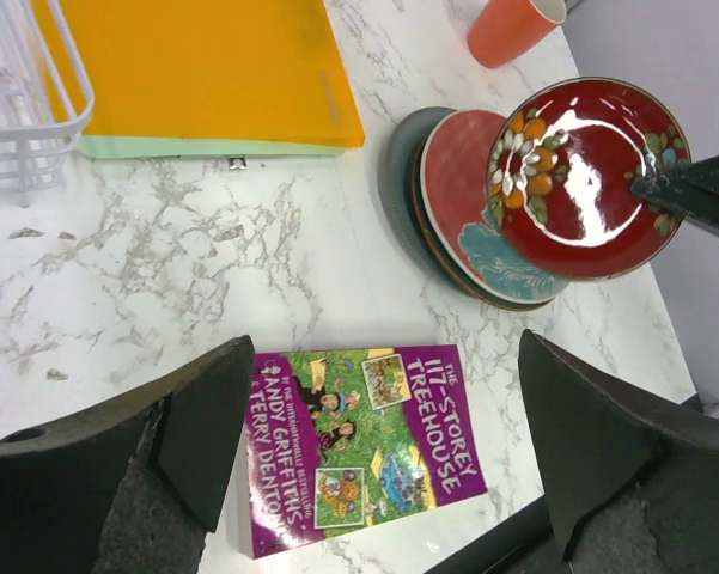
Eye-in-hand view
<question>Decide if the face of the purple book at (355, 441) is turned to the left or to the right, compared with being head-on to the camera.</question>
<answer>To the right</answer>
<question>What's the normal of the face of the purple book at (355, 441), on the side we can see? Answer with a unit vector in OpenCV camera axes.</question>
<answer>x=0.49, y=-0.30, z=-0.82</answer>
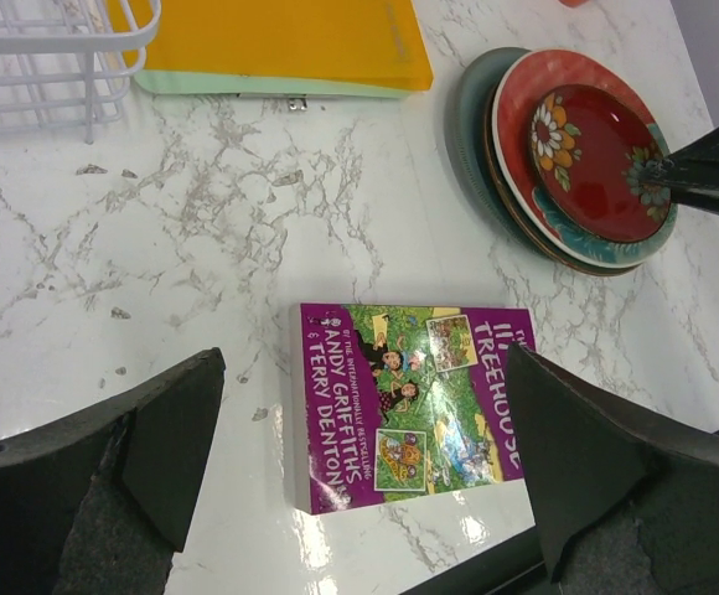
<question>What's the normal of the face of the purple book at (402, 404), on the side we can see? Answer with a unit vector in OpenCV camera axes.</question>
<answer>x=0.42, y=-0.24, z=-0.87</answer>
